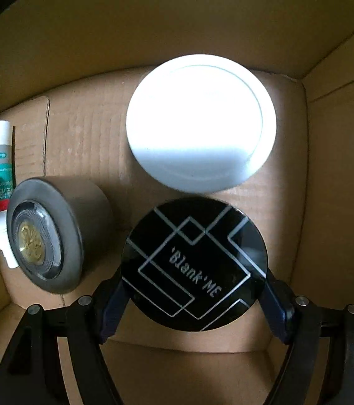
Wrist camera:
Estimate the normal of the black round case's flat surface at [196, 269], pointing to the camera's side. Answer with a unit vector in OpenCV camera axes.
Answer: x=-0.10, y=0.11, z=-0.99
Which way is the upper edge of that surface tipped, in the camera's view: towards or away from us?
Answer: Towards.
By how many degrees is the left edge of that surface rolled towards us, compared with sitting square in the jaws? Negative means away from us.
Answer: -1
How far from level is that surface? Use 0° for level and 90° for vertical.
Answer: 3°.
